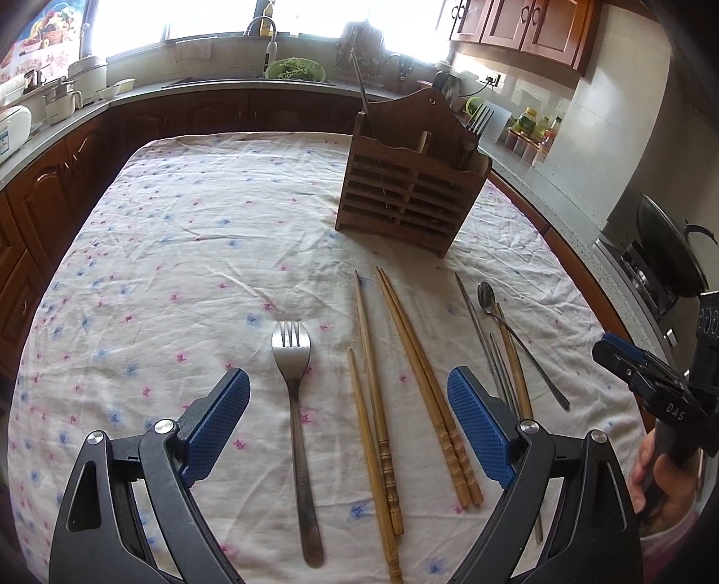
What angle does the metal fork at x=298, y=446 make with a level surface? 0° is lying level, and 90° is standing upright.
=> 3°
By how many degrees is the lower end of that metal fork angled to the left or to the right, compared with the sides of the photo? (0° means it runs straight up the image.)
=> 6° right
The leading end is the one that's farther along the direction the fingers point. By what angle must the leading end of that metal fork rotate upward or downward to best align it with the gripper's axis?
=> Turn it 38° down
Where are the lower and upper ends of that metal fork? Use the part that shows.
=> x=315, y=567 and x=290, y=320
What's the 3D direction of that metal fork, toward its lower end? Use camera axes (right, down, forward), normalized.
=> (0.16, 0.79, -0.59)
